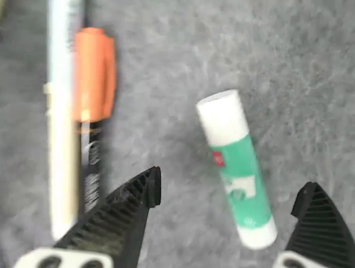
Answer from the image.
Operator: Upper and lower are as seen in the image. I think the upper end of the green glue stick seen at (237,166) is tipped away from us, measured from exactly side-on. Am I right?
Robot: No
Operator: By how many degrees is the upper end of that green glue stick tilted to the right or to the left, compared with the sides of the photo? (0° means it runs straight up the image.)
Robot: Left by 16°
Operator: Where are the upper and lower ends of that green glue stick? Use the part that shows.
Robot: (215,93) and (261,249)
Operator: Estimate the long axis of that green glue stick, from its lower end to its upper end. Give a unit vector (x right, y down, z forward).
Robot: [-0.31, -0.94, -0.17]
